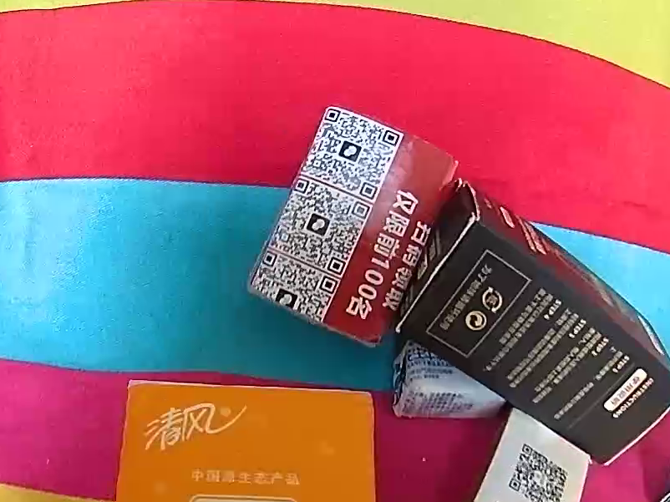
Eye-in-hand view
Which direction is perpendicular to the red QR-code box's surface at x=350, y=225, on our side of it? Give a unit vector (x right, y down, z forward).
[0.02, 0.03, -1.00]

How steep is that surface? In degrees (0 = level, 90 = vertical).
56°

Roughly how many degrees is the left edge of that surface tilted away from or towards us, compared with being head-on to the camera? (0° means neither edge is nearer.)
towards by 3°

